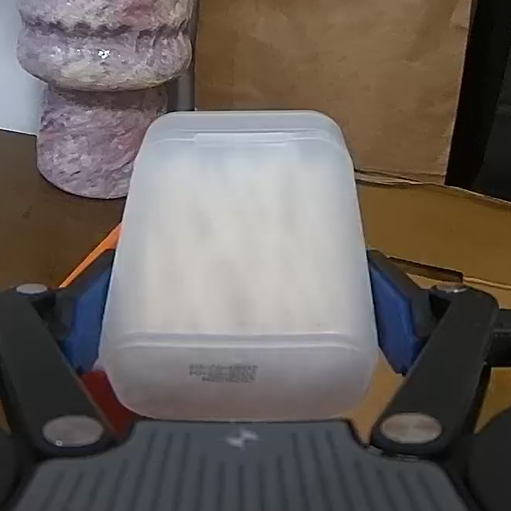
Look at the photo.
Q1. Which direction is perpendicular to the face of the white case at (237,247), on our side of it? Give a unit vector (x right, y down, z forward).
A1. (0.02, -0.64, -0.77)

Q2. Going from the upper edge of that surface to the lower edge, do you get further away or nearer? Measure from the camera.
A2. Nearer

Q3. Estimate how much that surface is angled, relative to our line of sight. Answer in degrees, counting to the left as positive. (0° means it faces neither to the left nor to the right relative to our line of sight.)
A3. 0

